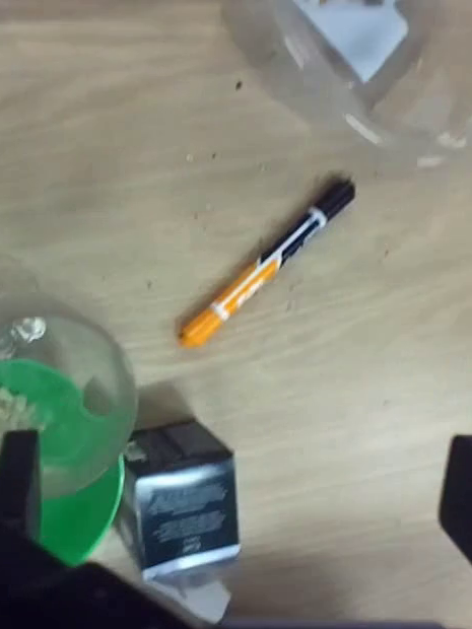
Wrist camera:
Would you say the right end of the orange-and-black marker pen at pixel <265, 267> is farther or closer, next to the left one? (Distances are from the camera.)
farther

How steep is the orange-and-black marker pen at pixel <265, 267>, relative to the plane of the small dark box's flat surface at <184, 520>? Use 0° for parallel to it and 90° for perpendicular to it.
2°

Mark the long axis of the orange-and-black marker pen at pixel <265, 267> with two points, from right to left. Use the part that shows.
<354, 184> and <182, 345>

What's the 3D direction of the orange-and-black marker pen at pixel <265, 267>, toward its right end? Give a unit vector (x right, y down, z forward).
[0.71, -0.68, 0.18]

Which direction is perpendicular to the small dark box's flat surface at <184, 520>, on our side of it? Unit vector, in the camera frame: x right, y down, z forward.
[0.45, 0.19, -0.87]

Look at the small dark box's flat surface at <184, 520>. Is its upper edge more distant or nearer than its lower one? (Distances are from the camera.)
nearer

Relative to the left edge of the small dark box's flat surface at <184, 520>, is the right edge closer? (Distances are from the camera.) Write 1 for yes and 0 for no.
0

